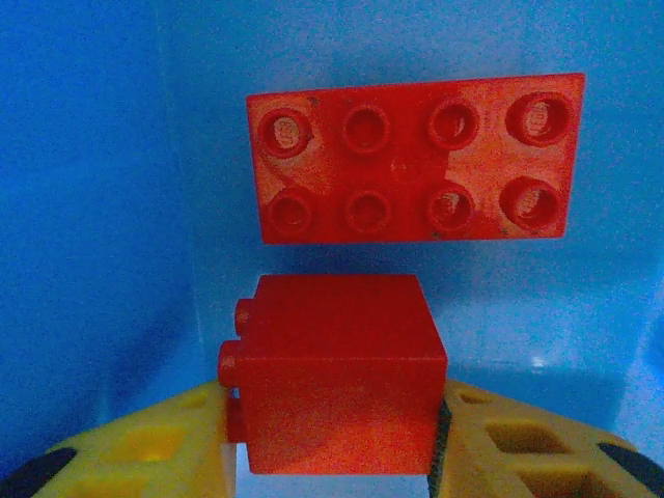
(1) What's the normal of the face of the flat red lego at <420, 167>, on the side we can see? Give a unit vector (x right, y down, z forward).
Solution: [-0.09, 0.32, -0.94]
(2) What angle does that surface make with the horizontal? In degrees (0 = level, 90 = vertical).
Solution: 1 deg
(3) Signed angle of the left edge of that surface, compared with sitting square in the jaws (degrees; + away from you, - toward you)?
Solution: 5
